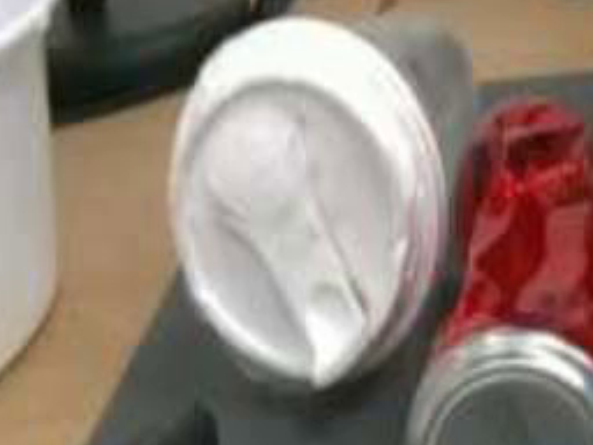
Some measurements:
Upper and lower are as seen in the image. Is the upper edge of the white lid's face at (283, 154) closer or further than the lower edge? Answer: closer
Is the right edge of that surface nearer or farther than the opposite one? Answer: nearer
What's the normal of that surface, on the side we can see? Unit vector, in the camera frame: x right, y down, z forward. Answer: (-0.26, 0.29, -0.92)
